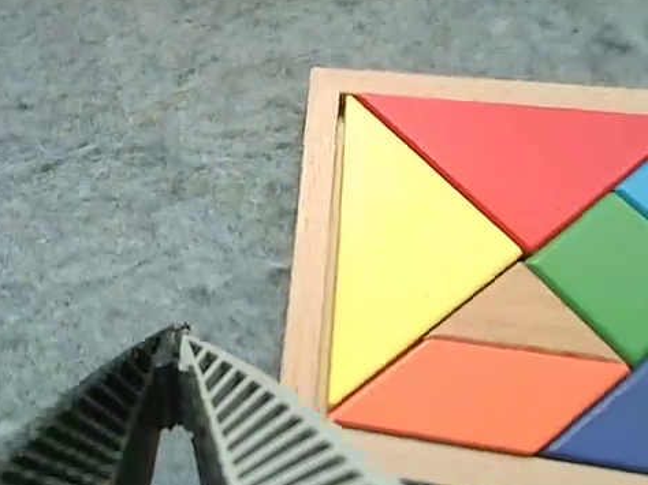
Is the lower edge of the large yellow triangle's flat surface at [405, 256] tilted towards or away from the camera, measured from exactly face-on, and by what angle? 23 deg towards the camera
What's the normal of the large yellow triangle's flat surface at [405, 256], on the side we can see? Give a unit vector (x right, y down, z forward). (0.05, -0.41, -0.91)
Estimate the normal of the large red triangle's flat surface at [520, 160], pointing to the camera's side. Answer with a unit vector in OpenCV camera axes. (0.08, -0.43, -0.90)
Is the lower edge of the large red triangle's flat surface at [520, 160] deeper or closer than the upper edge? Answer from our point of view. Closer
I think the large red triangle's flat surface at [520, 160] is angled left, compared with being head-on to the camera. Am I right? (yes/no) No
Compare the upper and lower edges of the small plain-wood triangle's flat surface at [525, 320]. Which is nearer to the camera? The lower edge
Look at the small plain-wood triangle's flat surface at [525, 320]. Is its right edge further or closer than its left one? Further
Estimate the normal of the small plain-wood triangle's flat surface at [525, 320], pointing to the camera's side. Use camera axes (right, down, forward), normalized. (0.08, -0.41, -0.91)
